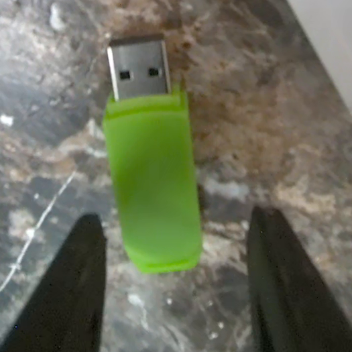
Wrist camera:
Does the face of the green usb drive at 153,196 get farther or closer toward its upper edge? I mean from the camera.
closer

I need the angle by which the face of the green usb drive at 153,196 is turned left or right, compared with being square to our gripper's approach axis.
0 deg

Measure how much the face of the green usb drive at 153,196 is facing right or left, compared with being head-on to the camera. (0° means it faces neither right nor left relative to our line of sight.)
4 deg left

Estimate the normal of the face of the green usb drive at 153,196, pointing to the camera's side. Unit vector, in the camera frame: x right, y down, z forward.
x=-0.01, y=0.65, z=-0.76

